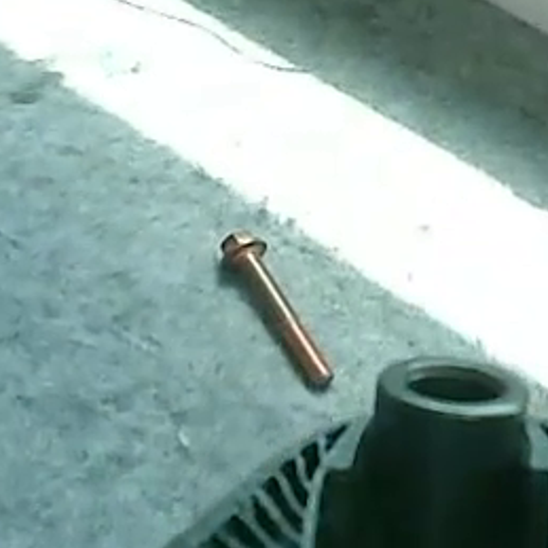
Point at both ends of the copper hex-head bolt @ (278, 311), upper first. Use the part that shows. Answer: (230, 233) and (325, 387)
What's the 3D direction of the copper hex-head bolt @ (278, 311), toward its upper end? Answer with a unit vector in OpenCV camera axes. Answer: [-0.48, -0.79, 0.39]
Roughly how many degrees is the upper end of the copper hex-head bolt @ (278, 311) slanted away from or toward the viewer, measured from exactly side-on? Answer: 21° away from the viewer.
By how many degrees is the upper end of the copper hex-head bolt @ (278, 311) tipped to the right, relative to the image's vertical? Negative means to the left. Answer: -32
